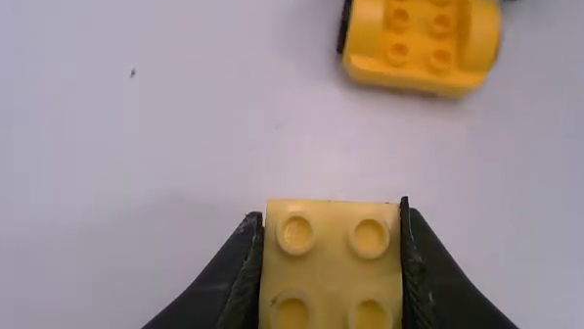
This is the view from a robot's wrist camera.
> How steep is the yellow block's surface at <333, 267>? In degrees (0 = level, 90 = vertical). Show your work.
Normal (right, down, forward): (-0.10, -0.23, -0.97)
Up: (0.00, -0.25, -0.97)
Result: 6 degrees
